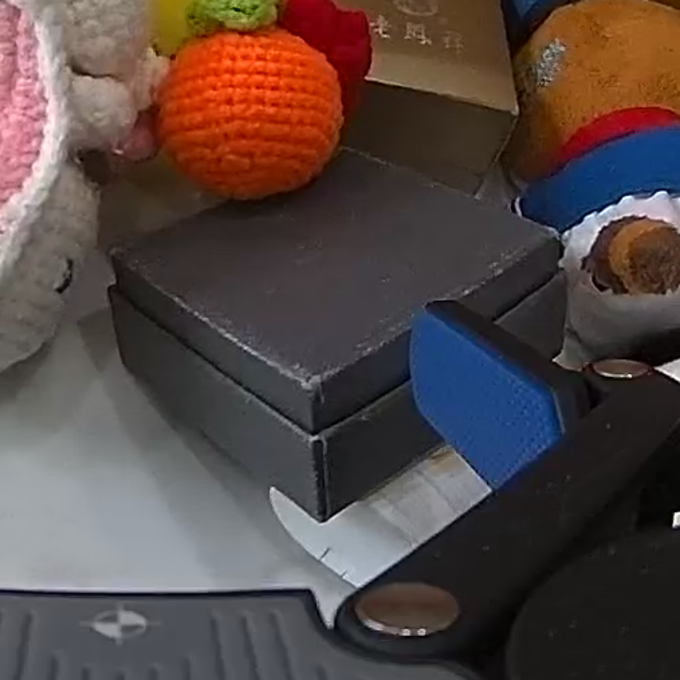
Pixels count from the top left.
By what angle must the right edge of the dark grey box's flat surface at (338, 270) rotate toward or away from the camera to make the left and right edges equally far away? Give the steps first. Normal (right, down, forward): (-0.04, -0.77, -0.64)
Result: Turn it 4 deg away from the camera
